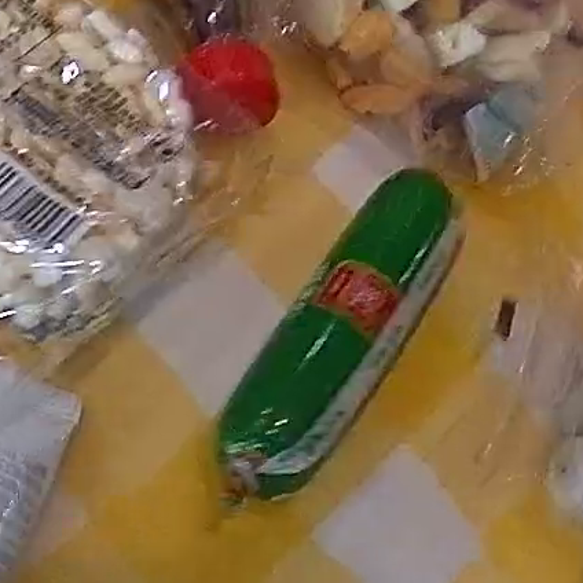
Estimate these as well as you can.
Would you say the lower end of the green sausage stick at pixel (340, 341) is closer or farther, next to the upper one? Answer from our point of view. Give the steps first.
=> Ends: lower (231, 501); upper (441, 178)
Axis, upper to lower (right, down, forward): [-0.49, 0.66, -0.56]
Result: Closer.
